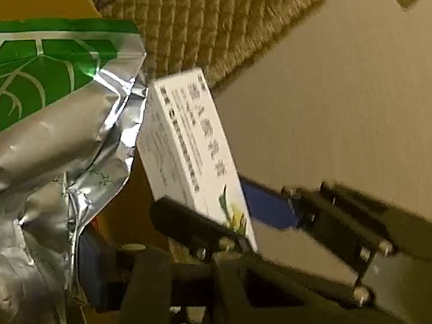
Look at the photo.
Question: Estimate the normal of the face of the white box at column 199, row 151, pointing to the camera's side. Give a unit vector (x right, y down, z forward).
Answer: (0.74, -0.16, -0.66)

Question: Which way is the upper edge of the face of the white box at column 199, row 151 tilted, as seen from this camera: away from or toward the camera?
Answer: away

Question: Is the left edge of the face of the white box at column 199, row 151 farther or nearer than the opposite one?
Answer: nearer

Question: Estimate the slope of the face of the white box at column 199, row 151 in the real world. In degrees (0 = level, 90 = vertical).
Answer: 14°

